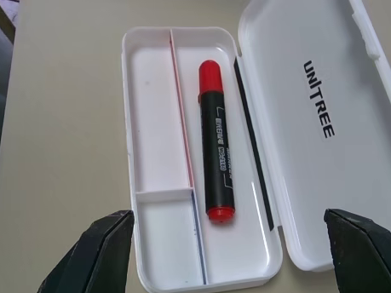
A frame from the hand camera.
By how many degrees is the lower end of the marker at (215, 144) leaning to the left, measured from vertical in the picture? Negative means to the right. -5
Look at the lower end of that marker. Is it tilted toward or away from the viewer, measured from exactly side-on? Toward
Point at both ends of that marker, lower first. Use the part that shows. (222, 223) and (208, 60)
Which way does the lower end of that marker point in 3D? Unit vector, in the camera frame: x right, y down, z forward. [0.05, 0.85, -0.53]
